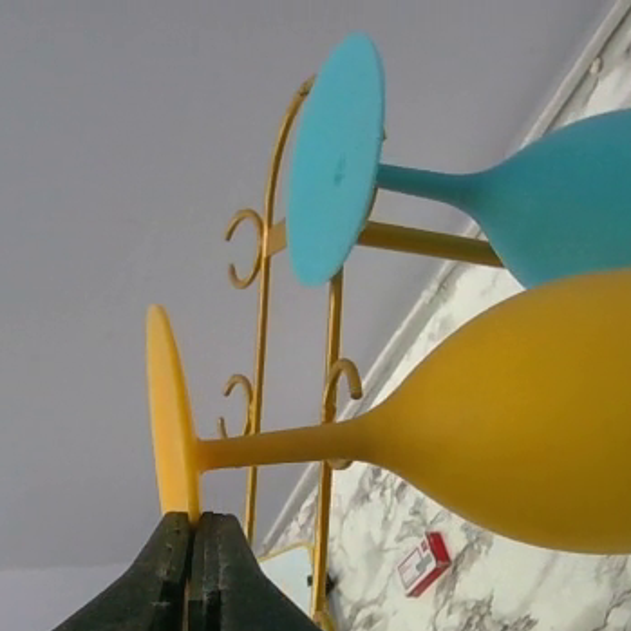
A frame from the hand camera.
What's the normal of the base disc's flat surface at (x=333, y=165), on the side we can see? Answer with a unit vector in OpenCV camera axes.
[-0.93, -0.12, -0.34]
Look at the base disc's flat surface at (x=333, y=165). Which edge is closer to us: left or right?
Right
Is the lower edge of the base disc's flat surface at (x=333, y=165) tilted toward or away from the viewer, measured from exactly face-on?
Toward
